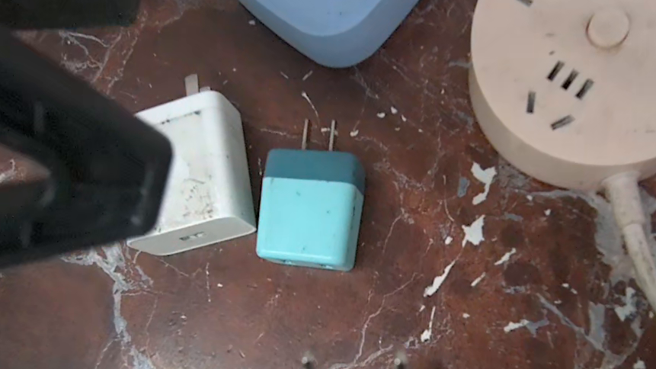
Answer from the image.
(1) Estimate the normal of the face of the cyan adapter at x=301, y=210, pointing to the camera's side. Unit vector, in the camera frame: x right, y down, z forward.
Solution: x=-0.25, y=-0.24, z=-0.94
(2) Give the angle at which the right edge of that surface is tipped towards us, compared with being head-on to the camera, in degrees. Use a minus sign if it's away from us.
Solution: 18
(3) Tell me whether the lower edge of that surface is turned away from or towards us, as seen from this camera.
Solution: Towards us.
